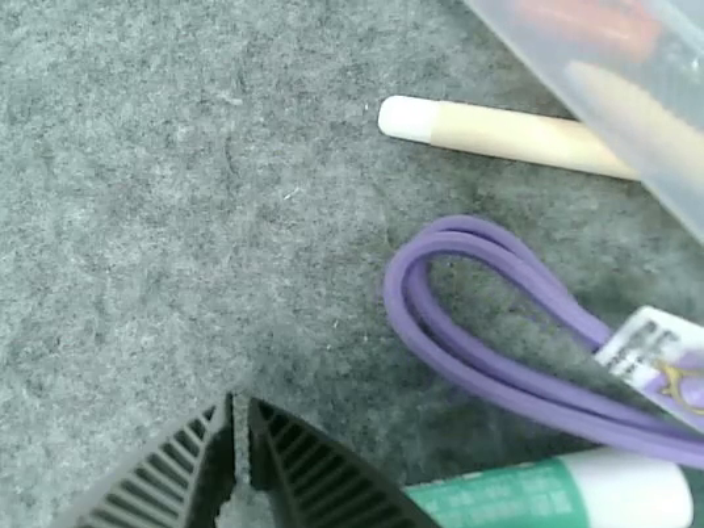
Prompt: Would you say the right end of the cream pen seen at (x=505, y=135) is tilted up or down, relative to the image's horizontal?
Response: Down.

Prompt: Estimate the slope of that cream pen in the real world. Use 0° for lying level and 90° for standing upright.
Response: 1 degree.

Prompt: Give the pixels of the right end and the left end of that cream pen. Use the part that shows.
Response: (x=645, y=161) and (x=379, y=112)

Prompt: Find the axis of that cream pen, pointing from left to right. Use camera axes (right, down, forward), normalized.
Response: x=0.97, y=0.23, z=-0.07

